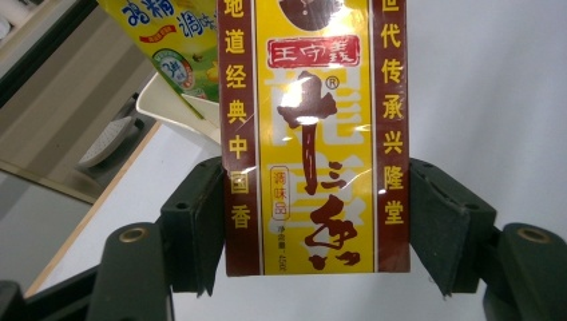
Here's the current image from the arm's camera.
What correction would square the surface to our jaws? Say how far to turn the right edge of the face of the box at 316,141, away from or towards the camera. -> turn it away from the camera by 2 deg
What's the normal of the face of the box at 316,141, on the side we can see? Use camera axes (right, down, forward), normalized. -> [-0.04, 0.04, -1.00]
